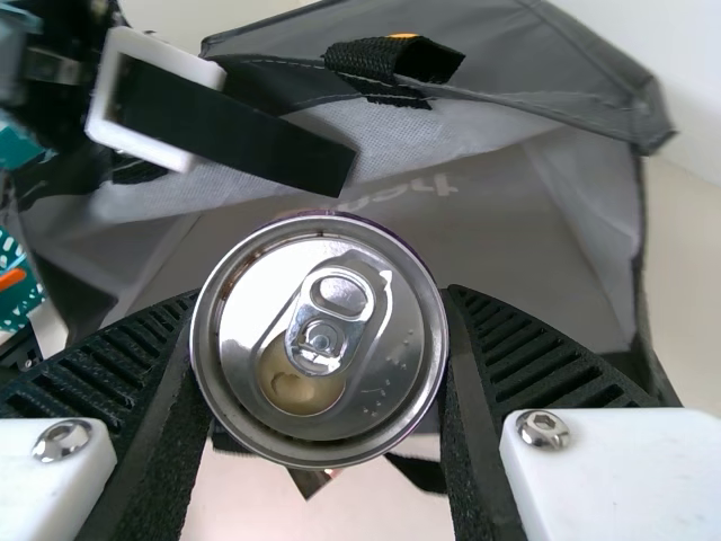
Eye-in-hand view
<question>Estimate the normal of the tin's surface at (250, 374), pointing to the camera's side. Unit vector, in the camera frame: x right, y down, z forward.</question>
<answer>(0.01, -0.03, -1.00)</answer>
